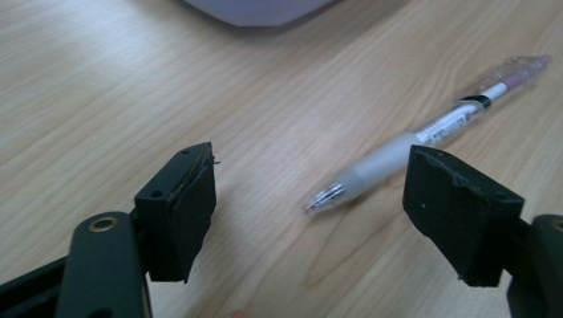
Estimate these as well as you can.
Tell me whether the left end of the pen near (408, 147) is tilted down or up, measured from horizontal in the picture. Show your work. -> Ends: left (305, 211); right (550, 57)
Result: down
